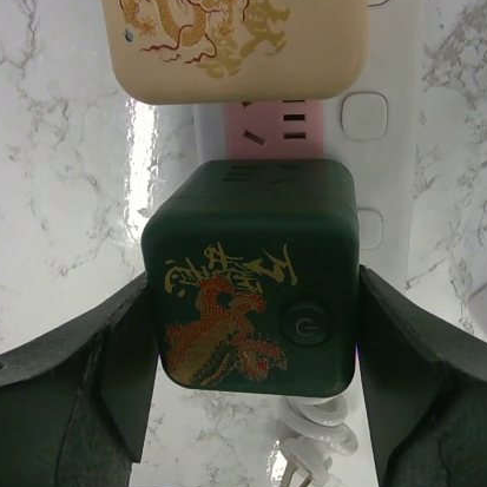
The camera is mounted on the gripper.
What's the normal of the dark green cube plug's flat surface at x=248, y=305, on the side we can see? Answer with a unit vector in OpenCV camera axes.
x=-0.18, y=0.43, z=-0.89
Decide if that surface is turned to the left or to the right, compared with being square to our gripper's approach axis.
Left
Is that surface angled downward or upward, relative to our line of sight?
Down
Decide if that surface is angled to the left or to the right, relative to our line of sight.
Left
